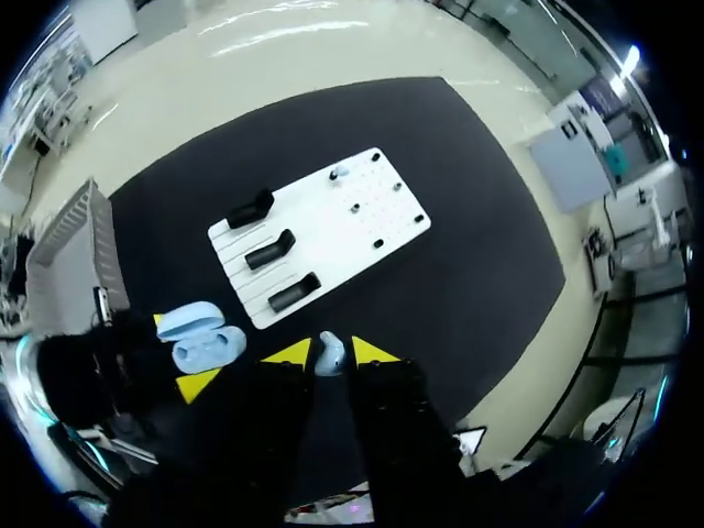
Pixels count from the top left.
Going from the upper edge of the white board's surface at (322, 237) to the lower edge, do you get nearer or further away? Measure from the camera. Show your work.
Normal (right, down, forward): x=0.21, y=-0.18, z=-0.96
Result: nearer
